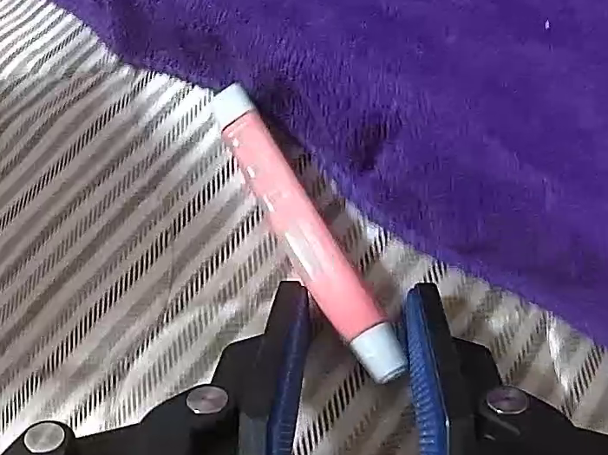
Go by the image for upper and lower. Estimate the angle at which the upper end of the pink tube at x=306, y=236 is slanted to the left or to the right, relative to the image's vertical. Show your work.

Ends: upper x=221, y=91; lower x=395, y=378
Result: 31 deg left

